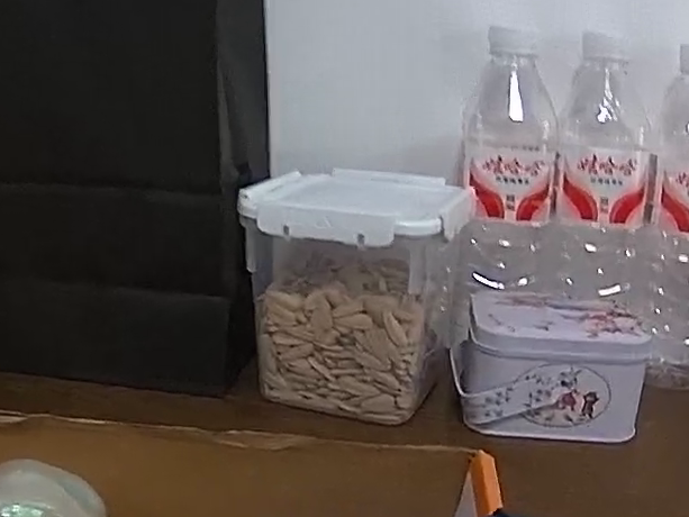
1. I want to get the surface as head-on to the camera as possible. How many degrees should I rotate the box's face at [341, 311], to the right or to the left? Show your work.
Normal (right, down, forward): [-0.29, 0.27, -0.92]
Result: turn it right by 18°
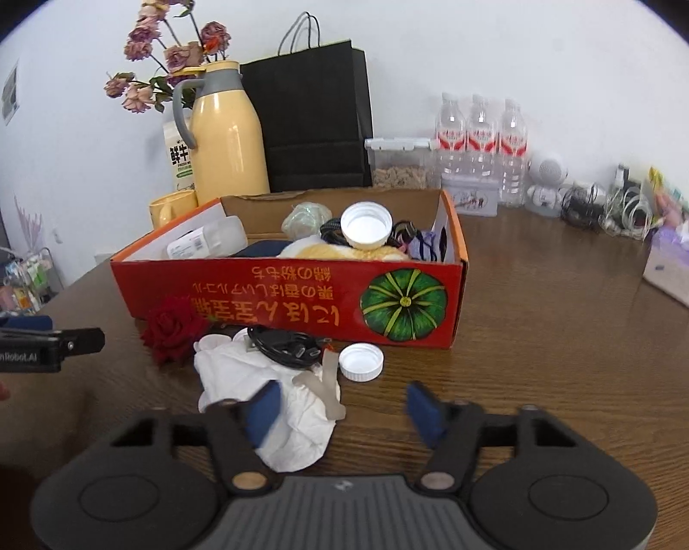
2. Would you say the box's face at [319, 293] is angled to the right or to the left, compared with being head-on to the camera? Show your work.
Normal (right, down, forward): [-0.21, 0.49, -0.85]
Result: left
